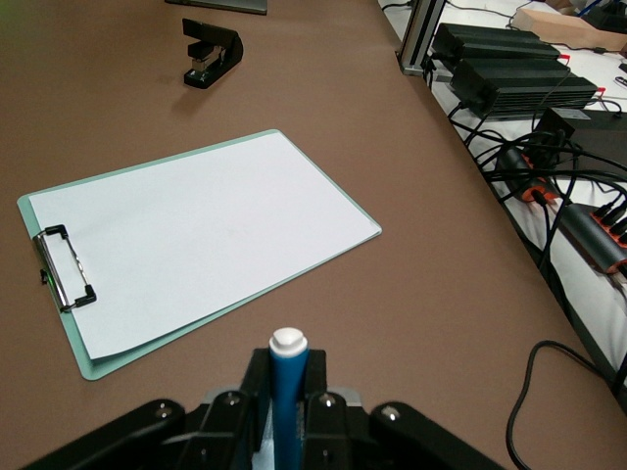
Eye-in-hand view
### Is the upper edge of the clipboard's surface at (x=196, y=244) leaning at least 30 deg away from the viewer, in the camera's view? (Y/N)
Y

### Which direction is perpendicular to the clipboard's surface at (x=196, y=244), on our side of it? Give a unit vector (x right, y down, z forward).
(0.16, -0.68, -0.72)

